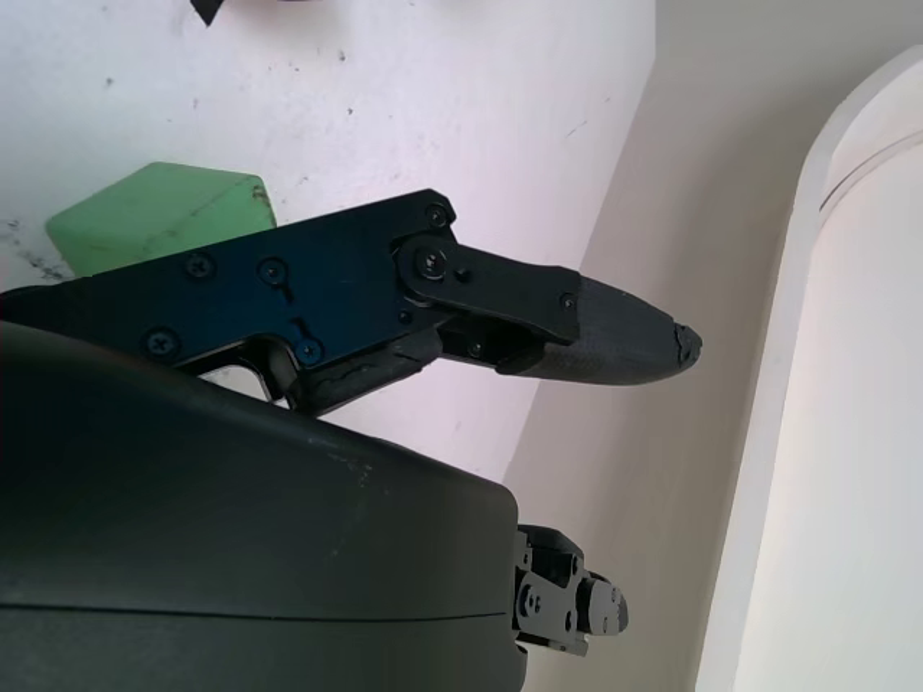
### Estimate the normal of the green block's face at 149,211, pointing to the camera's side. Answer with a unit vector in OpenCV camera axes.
x=-0.12, y=-0.73, z=-0.67

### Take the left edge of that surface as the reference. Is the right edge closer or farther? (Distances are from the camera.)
Closer

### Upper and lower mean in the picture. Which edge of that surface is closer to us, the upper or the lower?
The lower edge

